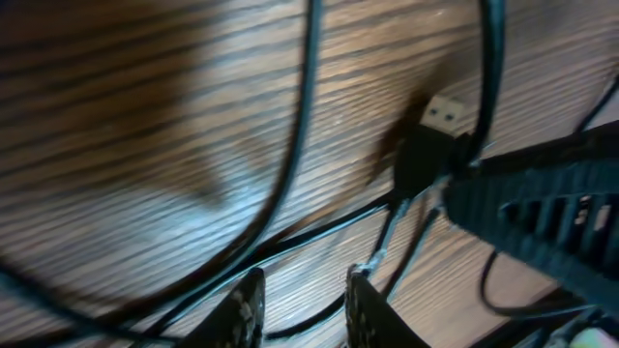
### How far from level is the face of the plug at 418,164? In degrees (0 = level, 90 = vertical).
56°

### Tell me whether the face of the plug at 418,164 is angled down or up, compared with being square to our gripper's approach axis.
up

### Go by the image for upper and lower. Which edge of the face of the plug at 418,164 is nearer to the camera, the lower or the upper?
upper

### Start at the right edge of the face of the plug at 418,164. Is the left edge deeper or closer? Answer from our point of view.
deeper

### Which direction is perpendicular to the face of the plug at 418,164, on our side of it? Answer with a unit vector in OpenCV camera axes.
[-0.47, 0.18, -0.86]

